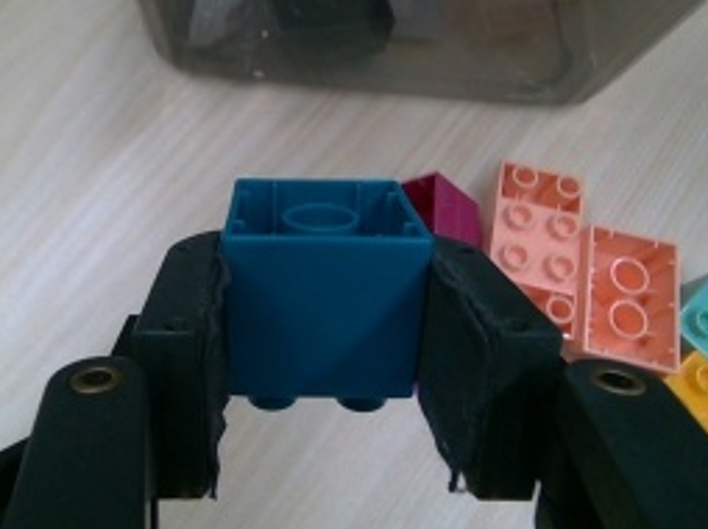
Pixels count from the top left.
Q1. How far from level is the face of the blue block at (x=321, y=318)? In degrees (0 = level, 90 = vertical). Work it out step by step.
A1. Normal (right, down, forward): [0.13, 0.28, -0.95]
Up: [0.16, -0.34, -0.93]
Result: 36°

